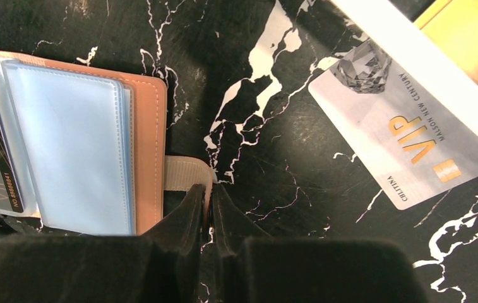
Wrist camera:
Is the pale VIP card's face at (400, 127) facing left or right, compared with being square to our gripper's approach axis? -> left
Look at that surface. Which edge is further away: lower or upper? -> the lower edge
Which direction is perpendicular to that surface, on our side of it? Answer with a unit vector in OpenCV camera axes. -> (-0.06, 0.46, -0.89)
